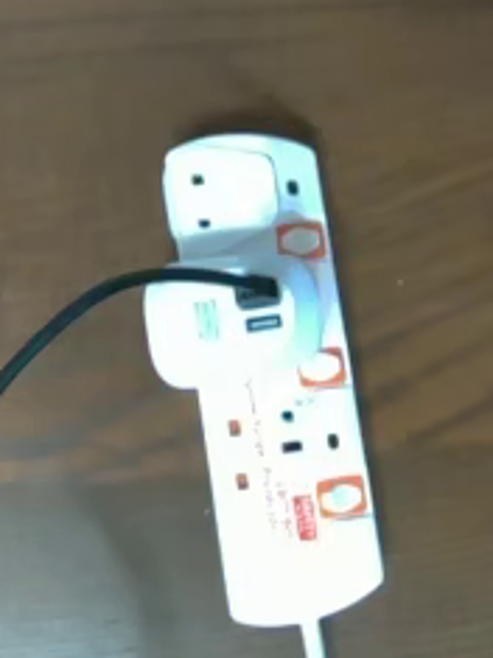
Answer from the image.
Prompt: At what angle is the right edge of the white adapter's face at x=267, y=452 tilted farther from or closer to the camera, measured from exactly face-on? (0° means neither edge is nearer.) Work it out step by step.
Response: Normal (right, down, forward): [0.04, -0.05, -1.00]
Result: Farther by 4 degrees.

